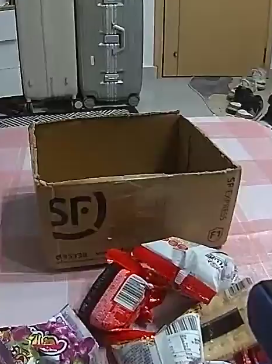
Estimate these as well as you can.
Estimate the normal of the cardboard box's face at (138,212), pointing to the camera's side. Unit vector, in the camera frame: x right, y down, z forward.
[0.27, 0.44, -0.86]
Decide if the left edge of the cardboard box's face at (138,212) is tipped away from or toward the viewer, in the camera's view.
Toward
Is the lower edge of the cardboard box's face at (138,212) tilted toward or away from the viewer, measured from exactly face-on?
Away
